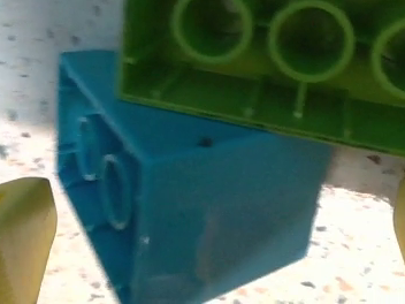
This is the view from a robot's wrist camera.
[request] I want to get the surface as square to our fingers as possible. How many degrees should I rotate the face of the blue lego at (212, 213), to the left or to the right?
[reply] Turn it 31° to the left.
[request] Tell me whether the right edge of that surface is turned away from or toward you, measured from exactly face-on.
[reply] Away from me.
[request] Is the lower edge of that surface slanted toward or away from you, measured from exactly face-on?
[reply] Away from me.
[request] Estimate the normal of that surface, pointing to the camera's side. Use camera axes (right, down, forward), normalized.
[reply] [0.49, 0.49, -0.72]
